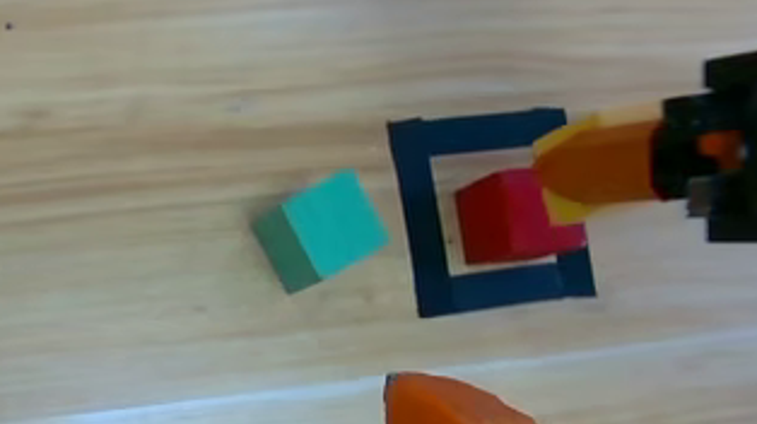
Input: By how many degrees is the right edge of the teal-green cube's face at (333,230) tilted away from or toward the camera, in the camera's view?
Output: Away by 24 deg
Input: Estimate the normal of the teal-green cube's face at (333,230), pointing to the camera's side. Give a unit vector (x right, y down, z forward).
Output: x=0.44, y=-0.24, z=-0.87
